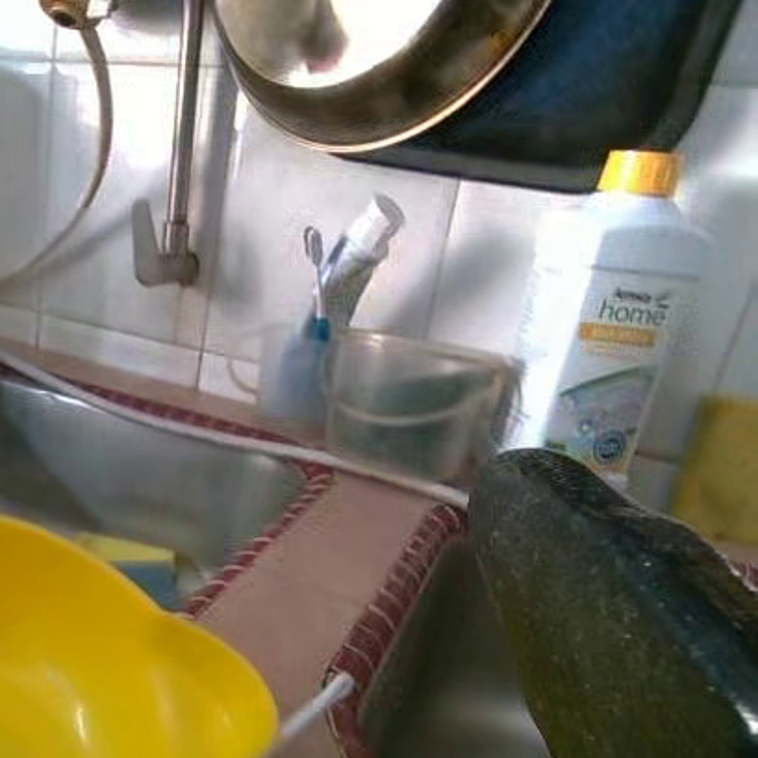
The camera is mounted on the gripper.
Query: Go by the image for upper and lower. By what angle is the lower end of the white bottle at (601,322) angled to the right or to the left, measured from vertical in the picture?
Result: 11° left
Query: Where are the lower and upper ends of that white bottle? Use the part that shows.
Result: (572,478) and (634,152)
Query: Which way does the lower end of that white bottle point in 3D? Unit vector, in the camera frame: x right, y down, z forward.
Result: (-0.11, 0.98, 0.14)
